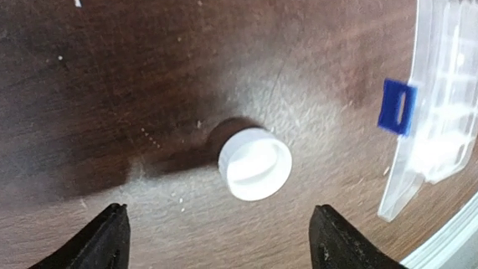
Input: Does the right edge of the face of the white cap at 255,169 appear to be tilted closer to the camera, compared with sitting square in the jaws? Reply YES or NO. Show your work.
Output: Normal (right, down, forward): x=0.40, y=0.31, z=-0.86
Line between the fingertips: x=1.00, y=0.00, z=0.07
Result: NO
